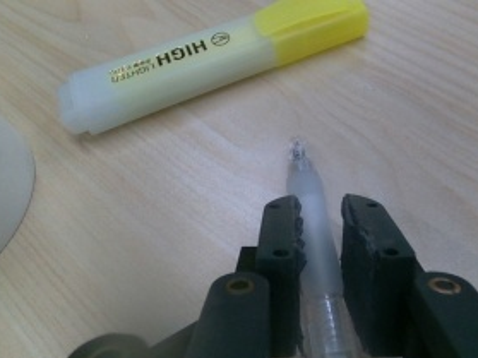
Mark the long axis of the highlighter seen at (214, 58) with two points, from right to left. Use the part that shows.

(366, 11) and (55, 109)

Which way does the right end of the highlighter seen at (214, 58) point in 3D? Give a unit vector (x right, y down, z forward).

(0.94, -0.33, -0.01)

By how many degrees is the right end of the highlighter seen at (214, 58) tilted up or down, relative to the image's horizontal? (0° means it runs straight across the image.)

Up by 17°

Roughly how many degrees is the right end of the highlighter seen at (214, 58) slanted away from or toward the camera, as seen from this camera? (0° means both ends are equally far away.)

Away from the camera by 2°

